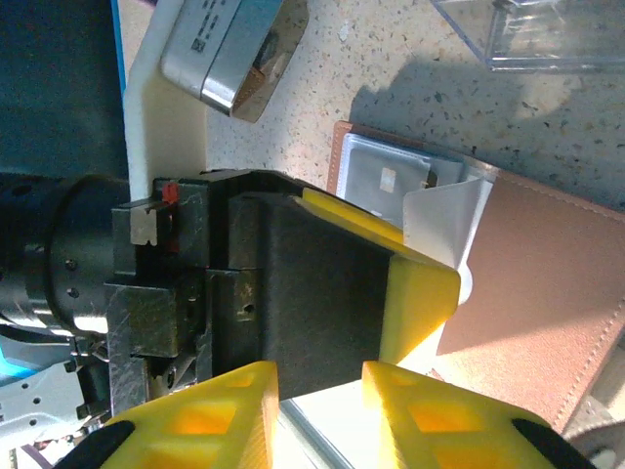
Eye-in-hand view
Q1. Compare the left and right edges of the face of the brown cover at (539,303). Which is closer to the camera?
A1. Right.

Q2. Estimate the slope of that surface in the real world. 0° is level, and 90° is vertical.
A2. 0°.

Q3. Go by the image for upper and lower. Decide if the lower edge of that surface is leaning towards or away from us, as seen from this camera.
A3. Away.

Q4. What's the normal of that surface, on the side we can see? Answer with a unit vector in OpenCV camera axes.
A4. (-0.78, 0.18, -0.60)

